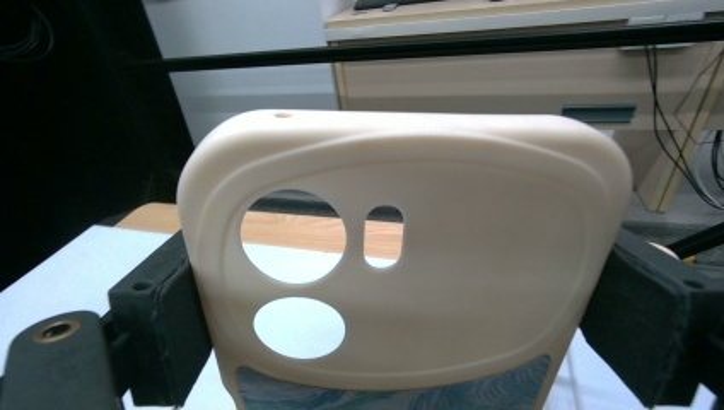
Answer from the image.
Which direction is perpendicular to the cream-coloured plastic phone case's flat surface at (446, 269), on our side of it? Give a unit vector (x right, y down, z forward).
x=0.00, y=0.38, z=-0.92
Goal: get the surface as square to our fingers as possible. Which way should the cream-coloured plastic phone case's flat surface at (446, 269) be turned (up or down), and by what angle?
turn it up by 5°
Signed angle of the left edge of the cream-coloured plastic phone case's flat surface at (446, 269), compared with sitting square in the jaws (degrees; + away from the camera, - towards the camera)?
1
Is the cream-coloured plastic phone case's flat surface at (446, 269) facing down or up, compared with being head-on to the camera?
down
